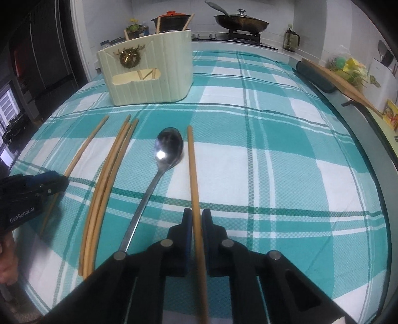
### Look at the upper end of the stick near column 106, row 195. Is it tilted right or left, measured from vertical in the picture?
Right.

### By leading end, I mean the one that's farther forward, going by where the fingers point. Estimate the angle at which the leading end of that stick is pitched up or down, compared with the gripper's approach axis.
39° up.

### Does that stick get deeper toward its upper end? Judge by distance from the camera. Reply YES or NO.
YES

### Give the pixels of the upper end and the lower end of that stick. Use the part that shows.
column 137, row 119 and column 90, row 275

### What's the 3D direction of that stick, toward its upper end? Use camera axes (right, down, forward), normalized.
[0.01, -0.77, 0.64]

